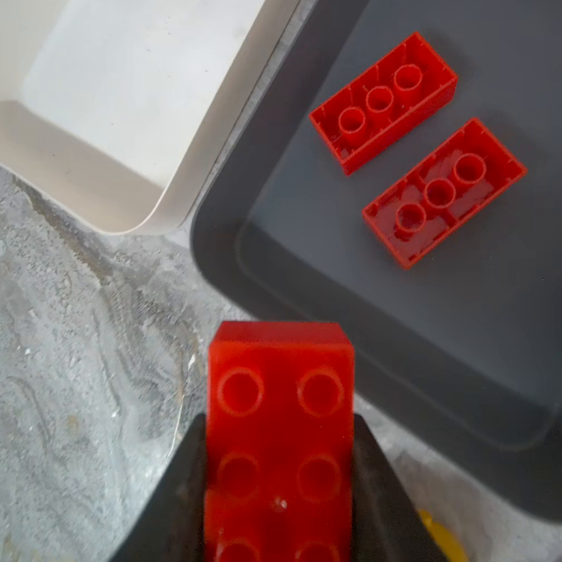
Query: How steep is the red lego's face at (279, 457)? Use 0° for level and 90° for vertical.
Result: 13 deg.
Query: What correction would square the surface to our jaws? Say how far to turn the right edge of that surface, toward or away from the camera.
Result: Turn it away from the camera by 2 deg.
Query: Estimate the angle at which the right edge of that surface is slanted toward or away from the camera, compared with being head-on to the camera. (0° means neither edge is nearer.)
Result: Toward by 1 deg.
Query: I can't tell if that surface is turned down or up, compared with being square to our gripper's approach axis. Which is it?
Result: Up.
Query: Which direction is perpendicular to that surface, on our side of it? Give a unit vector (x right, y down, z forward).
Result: (-0.02, 0.00, -1.00)
